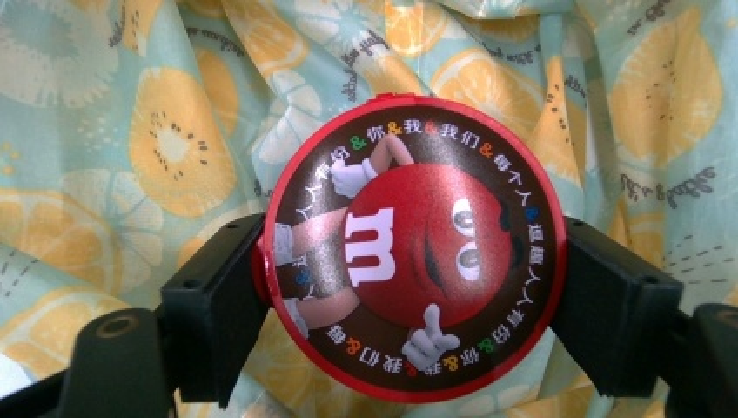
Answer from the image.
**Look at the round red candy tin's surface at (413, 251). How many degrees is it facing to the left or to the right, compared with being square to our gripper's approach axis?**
0 degrees

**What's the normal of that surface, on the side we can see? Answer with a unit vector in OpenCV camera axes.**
x=0.00, y=0.00, z=-1.00

